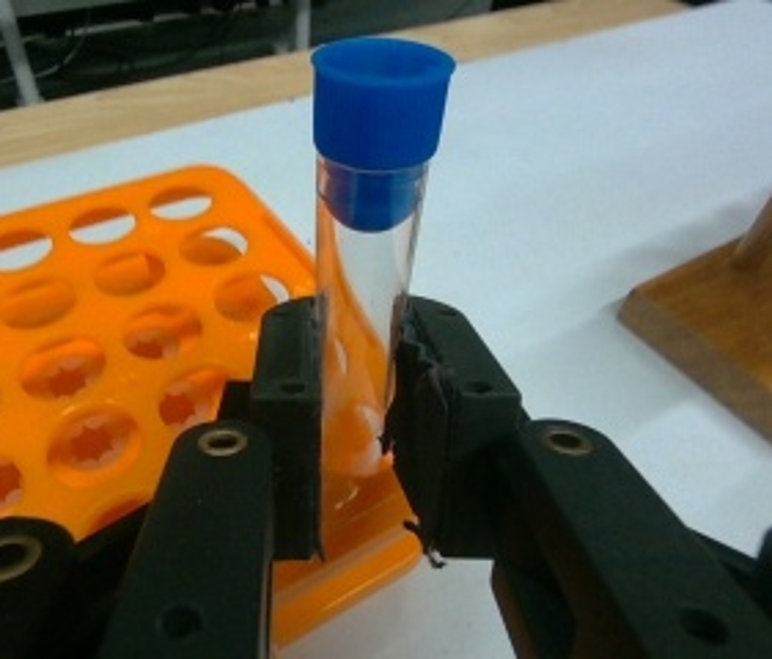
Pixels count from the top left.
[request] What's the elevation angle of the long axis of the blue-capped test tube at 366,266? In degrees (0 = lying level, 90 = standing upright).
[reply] 87°
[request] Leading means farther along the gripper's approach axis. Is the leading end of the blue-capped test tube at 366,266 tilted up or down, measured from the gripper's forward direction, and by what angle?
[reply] down by 63°
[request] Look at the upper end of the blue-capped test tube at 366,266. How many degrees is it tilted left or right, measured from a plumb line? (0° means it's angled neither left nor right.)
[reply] left by 3°
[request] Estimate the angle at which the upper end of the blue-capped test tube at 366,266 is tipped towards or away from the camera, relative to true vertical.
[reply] away by 1°
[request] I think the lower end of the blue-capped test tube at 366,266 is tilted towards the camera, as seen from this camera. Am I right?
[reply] no
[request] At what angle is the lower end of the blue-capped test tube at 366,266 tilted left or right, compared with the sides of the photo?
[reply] left by 4°
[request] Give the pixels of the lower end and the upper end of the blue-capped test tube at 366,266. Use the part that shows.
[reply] 350,476 and 381,39
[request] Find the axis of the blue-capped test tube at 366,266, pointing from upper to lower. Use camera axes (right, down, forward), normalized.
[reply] (-0.08, 0.71, 0.70)
